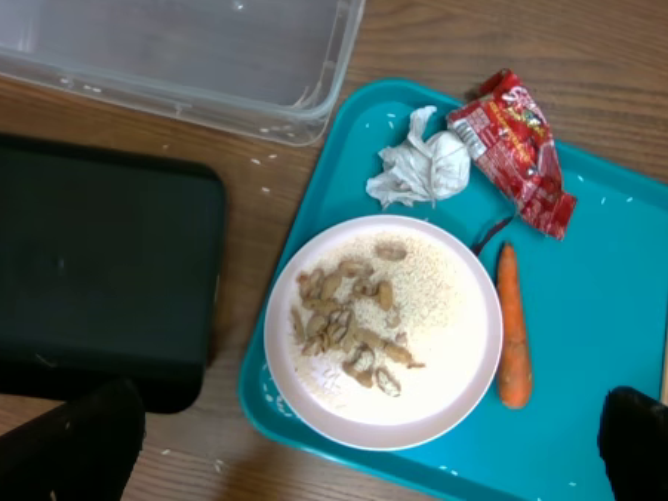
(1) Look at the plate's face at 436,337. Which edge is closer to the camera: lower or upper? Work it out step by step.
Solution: Normal (right, down, forward): x=-0.05, y=0.12, z=-0.99
Result: Upper.
